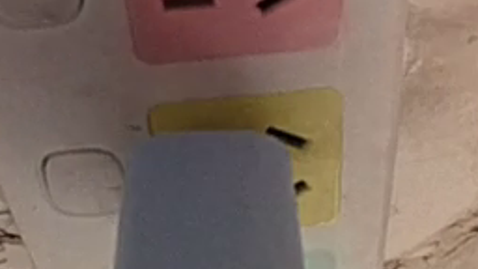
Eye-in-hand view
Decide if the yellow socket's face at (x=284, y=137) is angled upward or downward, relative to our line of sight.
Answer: downward
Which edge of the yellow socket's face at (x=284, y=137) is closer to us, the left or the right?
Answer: the left edge
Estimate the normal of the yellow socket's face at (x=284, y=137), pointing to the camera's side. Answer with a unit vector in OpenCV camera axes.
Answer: x=0.08, y=0.62, z=-0.78
